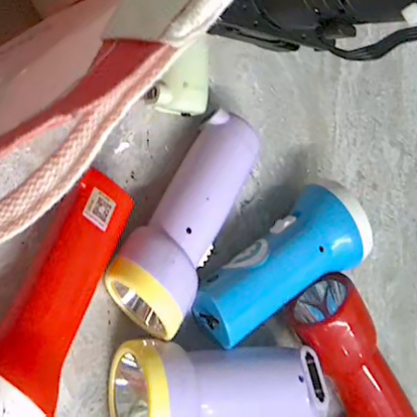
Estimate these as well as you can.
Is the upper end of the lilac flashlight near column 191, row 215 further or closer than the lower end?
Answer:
Further
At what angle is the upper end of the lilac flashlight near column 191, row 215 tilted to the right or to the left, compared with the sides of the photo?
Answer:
Right by 29°
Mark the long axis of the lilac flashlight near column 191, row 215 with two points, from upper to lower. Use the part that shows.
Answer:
column 244, row 120 and column 133, row 320
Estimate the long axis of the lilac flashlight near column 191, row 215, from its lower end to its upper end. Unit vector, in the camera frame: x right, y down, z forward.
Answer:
(0.51, -0.76, 0.39)
